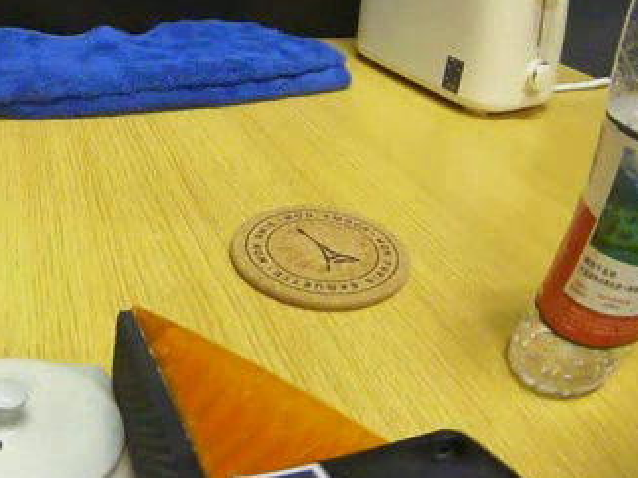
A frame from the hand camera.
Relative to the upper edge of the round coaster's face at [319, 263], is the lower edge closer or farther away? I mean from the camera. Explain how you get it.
Normal (right, down, forward): x=0.13, y=-0.84, z=-0.53
Result: closer

